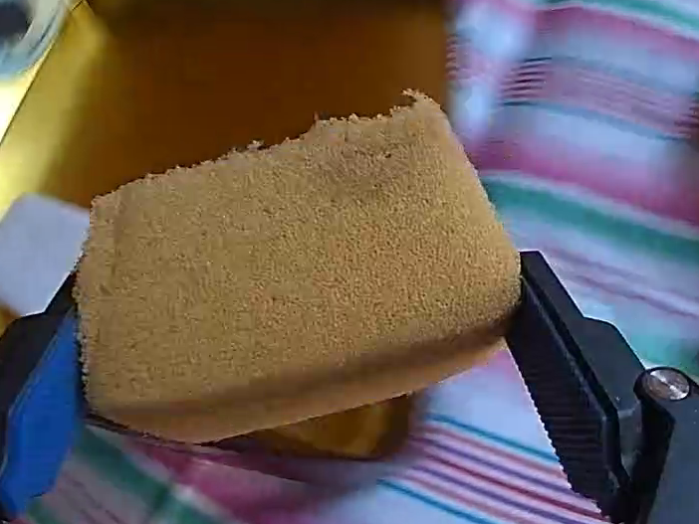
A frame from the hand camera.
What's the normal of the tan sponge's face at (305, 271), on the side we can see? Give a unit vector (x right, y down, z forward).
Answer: [-0.05, -0.40, -0.92]
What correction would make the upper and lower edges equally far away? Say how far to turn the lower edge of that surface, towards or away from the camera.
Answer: Turn it away from the camera by 23 degrees.
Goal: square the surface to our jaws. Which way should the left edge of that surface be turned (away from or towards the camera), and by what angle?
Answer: Turn it towards the camera by 6 degrees.
